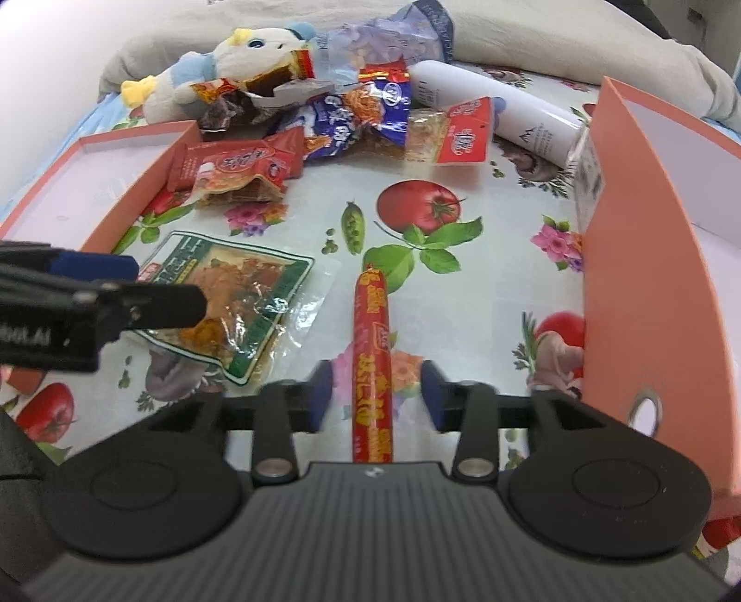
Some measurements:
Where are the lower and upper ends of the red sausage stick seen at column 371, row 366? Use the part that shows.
column 374, row 463 and column 368, row 268

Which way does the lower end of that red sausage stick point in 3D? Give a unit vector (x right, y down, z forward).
[0.02, 0.75, -0.66]

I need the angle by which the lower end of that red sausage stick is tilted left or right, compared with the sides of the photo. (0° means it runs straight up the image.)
right by 2°

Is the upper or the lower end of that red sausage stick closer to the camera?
lower

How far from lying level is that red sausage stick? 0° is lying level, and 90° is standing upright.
10°

